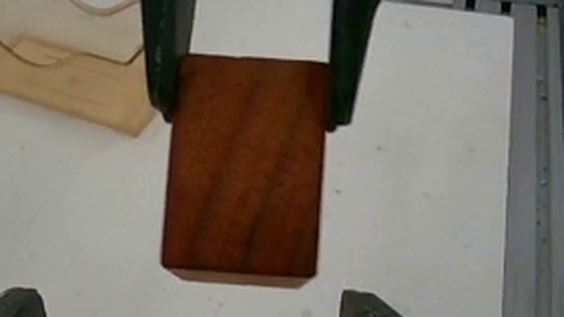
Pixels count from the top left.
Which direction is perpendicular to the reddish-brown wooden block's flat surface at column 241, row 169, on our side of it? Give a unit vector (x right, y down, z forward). (0.00, -0.16, -0.99)
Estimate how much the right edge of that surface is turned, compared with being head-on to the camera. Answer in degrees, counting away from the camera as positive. -3
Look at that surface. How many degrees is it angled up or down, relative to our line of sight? Up by 9°.
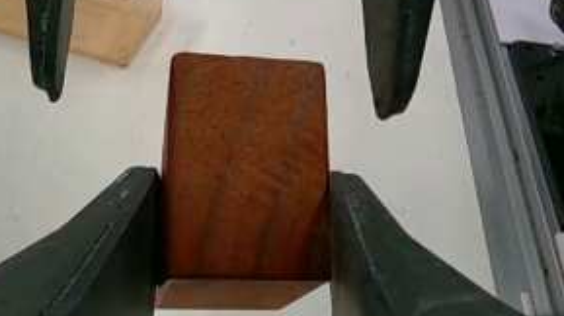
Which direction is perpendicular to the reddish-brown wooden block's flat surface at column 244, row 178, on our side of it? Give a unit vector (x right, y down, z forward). (0.15, -0.30, -0.94)
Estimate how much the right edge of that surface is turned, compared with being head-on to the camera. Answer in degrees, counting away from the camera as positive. 6
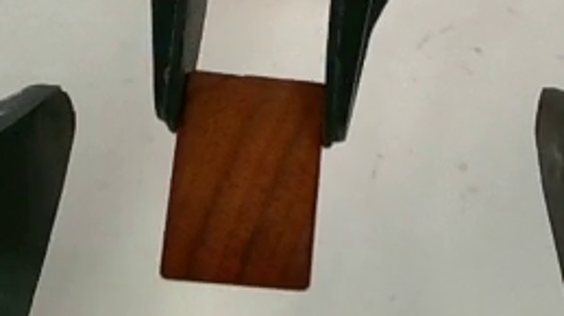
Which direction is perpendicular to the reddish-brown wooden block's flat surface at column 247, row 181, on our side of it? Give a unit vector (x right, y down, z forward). (-0.02, -0.15, -0.99)
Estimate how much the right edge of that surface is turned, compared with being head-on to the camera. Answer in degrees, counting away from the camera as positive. -3
